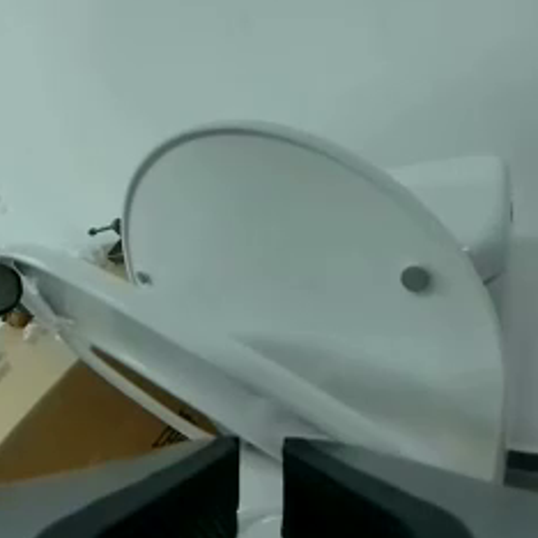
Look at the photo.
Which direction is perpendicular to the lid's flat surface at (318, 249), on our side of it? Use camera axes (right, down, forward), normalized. x=-0.56, y=0.53, z=-0.64
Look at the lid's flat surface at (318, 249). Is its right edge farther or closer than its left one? closer
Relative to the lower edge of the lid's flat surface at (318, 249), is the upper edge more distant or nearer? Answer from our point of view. nearer
